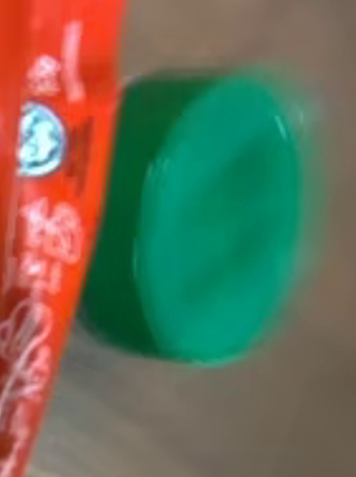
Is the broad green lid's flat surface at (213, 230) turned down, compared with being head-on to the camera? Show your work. Normal (right, down, forward): [0.81, 0.10, -0.58]
Result: yes
